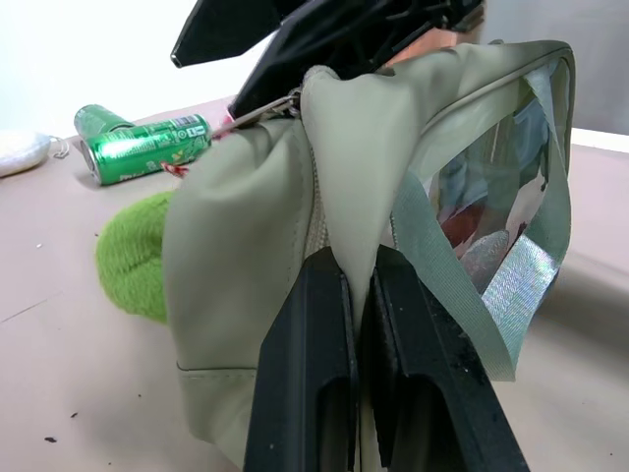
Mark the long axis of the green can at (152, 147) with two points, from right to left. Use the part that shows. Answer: (210, 131) and (88, 165)
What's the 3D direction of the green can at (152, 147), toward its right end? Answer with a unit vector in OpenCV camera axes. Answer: (0.73, -0.39, 0.55)
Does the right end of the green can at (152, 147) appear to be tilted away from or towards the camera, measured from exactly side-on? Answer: away
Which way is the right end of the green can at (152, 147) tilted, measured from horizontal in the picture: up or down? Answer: up
